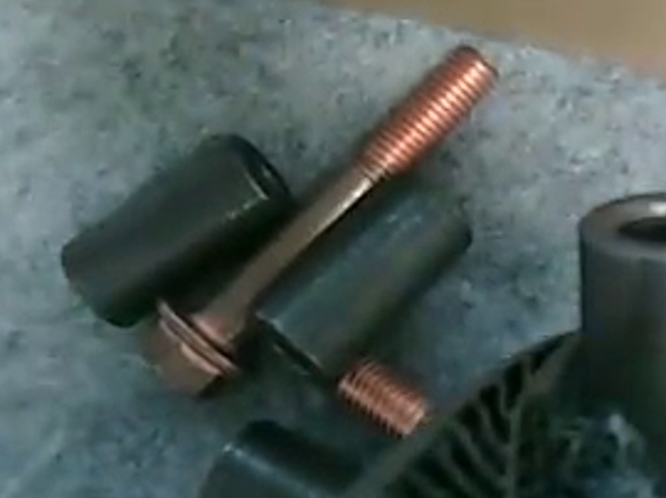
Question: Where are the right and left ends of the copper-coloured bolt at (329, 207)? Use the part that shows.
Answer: (483, 56) and (158, 374)

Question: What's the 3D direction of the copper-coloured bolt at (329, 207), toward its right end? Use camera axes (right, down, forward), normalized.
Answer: x=0.69, y=-0.73, z=0.03

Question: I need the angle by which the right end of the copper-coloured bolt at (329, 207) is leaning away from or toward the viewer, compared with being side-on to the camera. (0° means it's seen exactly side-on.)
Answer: 3 deg away

